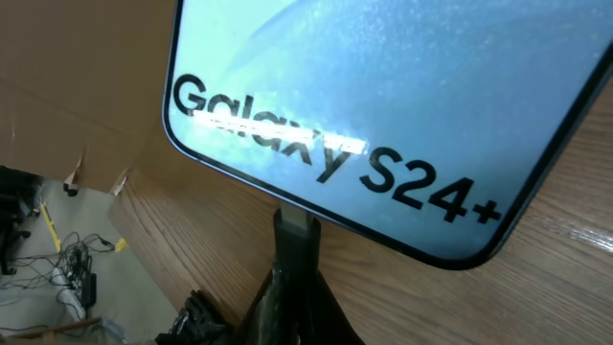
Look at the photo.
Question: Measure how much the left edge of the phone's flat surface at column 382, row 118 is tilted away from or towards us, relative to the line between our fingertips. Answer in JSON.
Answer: {"direction": "away", "degrees": 18}

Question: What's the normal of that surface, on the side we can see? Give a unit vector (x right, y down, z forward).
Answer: (-0.31, 0.20, -0.93)

